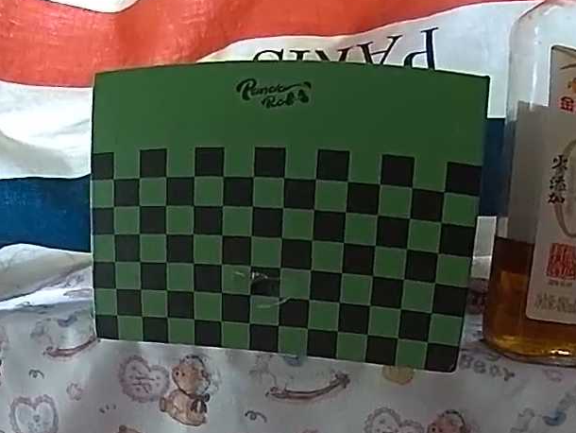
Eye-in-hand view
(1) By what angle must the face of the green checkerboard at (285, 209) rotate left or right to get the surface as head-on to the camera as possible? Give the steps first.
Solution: Normal (right, down, forward): [-0.19, 0.08, -0.98]
Result: Turn it right by 11 degrees.
